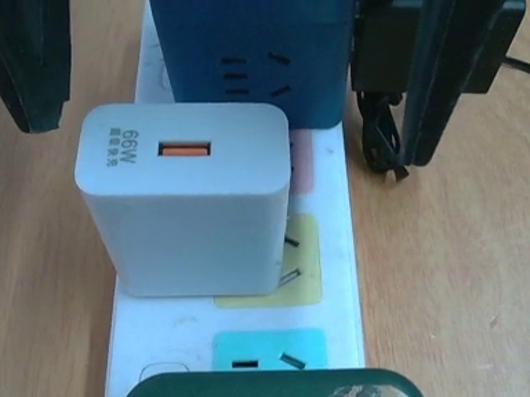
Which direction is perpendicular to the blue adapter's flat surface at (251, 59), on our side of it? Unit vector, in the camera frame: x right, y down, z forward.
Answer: (0.05, 0.81, -0.59)
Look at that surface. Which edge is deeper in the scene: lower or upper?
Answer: Lower.
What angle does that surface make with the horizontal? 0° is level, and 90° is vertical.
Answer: 89 degrees.
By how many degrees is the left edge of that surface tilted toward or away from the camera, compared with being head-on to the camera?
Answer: 2 degrees toward.
